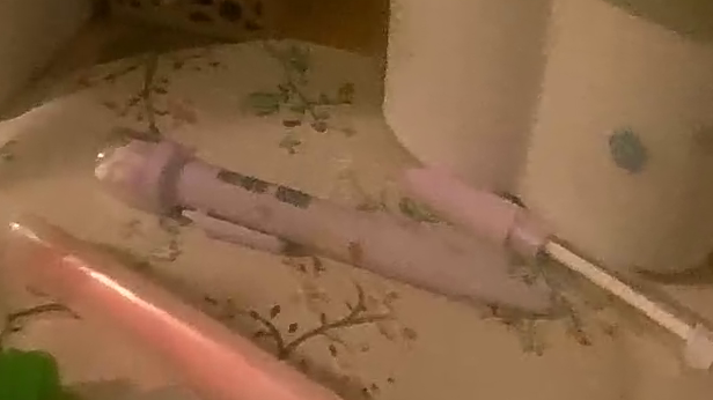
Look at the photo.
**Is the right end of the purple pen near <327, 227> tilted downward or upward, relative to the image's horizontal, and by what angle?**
16° down

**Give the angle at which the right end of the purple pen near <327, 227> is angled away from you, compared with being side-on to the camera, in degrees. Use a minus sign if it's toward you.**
-3

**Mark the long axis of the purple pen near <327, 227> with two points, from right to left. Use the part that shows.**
<554, 298> and <95, 169>

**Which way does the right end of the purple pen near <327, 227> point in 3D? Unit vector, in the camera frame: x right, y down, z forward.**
x=0.97, y=0.25, z=-0.02

